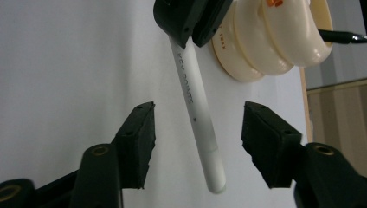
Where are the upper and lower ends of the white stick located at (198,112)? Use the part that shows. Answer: (179,35) and (218,193)
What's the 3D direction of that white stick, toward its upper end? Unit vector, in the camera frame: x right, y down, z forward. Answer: (-0.25, -0.97, -0.07)
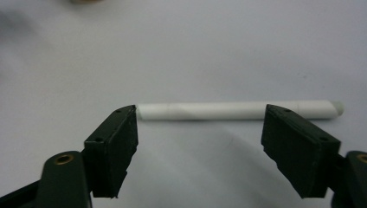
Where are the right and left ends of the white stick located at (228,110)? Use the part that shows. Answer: (343,105) and (137,113)
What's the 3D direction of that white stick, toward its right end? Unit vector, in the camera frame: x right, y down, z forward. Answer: (0.99, -0.05, -0.16)
